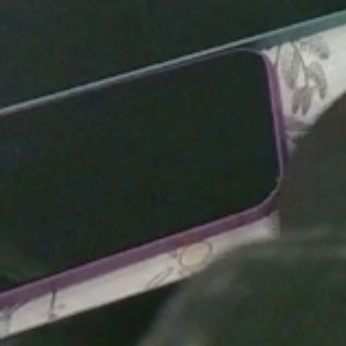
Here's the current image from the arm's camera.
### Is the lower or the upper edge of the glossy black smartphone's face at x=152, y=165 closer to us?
Lower.

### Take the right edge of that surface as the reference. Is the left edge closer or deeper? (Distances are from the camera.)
Deeper.

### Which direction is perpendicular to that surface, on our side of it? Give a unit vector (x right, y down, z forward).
x=-0.41, y=-0.47, z=-0.78

